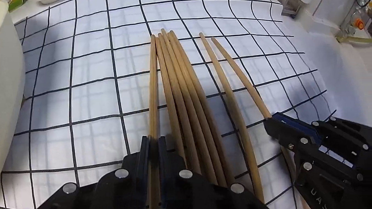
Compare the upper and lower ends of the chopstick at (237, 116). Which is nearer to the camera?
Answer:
the lower end
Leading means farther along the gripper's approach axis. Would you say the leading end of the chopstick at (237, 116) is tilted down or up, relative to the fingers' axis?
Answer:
up
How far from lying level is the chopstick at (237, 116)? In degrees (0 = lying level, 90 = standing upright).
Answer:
0°
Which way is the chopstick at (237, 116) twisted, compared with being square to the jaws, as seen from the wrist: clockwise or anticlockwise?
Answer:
anticlockwise
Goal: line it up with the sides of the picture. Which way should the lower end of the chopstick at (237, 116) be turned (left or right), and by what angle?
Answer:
turn it 19° left
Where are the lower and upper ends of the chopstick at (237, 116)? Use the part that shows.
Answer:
(260, 204) and (200, 32)
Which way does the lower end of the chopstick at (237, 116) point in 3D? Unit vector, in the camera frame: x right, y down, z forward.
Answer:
x=0.25, y=0.89, z=-0.39
